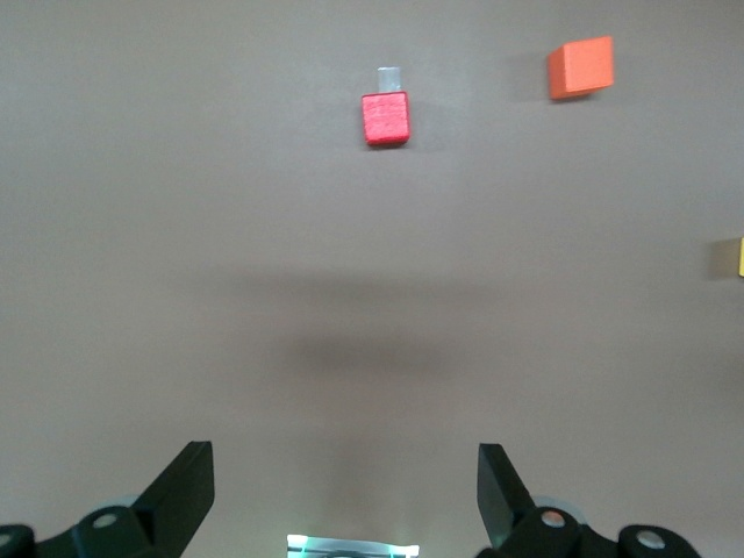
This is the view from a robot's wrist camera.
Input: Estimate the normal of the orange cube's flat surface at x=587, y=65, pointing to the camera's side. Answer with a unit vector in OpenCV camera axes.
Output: x=-0.03, y=0.26, z=-0.96
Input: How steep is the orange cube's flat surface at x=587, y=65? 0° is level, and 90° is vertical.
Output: 3 deg
